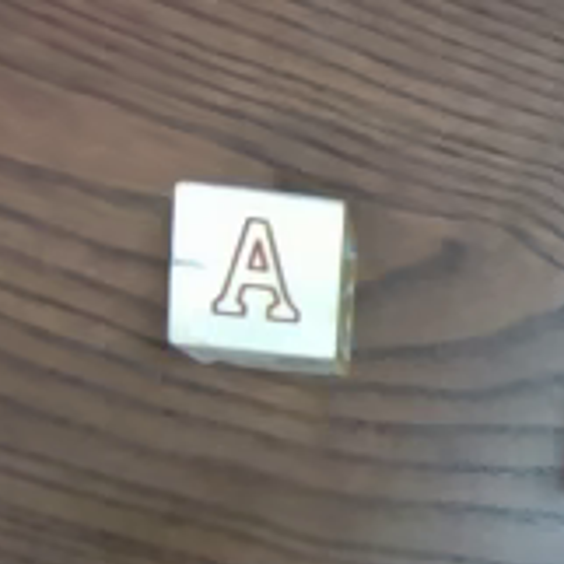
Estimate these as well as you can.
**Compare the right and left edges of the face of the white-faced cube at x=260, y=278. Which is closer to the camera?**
Right.

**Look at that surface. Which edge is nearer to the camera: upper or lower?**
Lower.

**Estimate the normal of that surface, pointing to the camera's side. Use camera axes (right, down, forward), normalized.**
x=-0.13, y=-0.20, z=-0.97

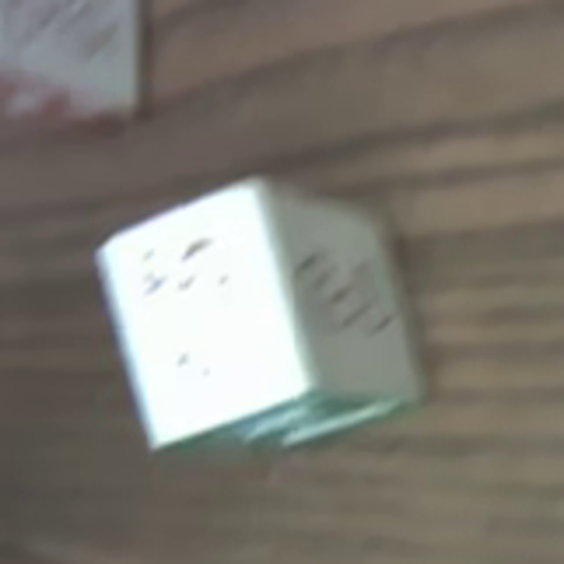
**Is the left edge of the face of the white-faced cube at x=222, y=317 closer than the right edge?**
No.

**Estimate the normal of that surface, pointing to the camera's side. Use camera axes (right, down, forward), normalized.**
x=-0.66, y=-0.08, z=-0.75

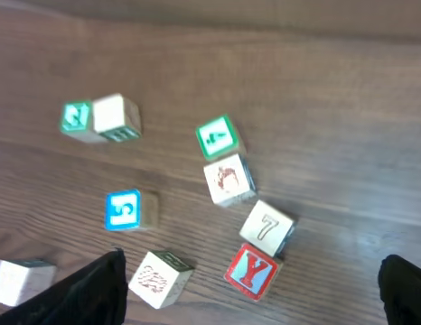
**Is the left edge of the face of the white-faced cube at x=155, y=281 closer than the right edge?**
No.

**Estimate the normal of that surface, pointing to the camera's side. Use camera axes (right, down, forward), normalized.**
x=-0.35, y=-0.28, z=-0.89

